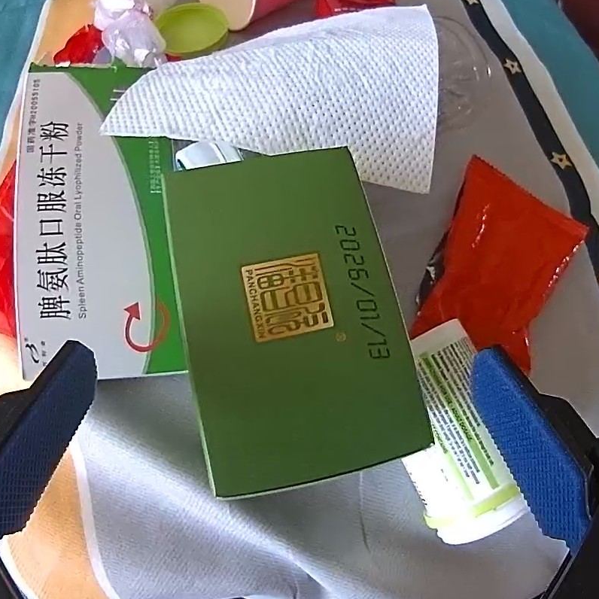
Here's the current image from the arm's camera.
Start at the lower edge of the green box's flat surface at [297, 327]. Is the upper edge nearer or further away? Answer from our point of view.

Further away.

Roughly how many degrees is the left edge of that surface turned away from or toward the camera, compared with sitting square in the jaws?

Toward by 2°.

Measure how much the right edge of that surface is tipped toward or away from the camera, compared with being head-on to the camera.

Away by 5°.

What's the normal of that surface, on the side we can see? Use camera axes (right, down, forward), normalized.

x=0.10, y=-0.24, z=-0.97

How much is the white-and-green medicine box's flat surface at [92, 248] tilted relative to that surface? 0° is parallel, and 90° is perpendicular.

15°.

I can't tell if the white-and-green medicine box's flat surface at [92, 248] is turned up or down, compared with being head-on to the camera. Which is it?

Up.

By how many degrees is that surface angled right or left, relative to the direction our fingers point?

Right by 18°.

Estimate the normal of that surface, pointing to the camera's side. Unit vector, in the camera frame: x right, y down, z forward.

x=0.33, y=-0.12, z=-0.94

